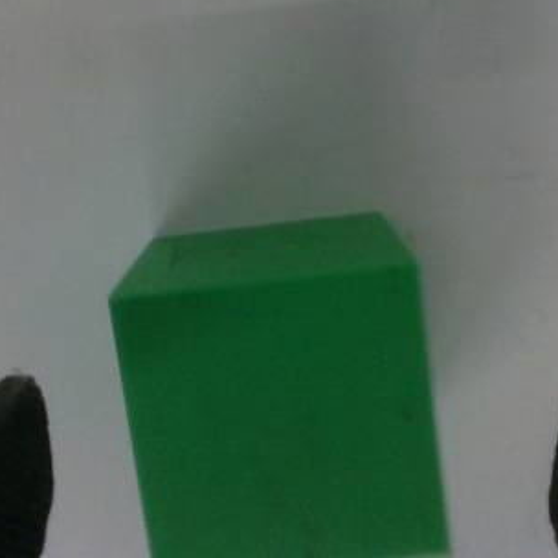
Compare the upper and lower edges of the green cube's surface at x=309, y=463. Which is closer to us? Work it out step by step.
Normal (right, down, forward): (0.00, 0.22, -0.98)
Result: upper
